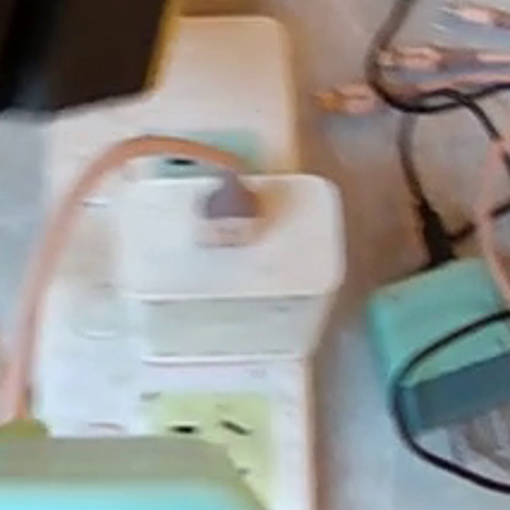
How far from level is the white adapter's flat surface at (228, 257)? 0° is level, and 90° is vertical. 1 degree
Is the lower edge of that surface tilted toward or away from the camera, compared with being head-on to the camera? Toward the camera
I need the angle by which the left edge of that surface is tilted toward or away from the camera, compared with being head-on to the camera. Toward the camera by 1 degree
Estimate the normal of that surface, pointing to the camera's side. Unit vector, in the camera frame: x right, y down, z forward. (0.04, -0.34, -0.94)
